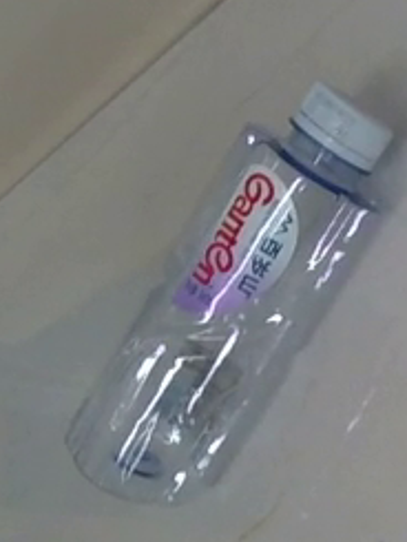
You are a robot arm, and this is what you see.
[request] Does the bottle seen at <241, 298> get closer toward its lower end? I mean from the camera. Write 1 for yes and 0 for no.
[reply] 0
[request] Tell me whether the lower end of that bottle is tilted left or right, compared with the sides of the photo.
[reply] left
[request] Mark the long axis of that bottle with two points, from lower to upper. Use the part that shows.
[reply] <123, 497> and <356, 105>
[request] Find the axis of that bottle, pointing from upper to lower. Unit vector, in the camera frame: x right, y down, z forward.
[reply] [-0.44, 0.79, 0.43]
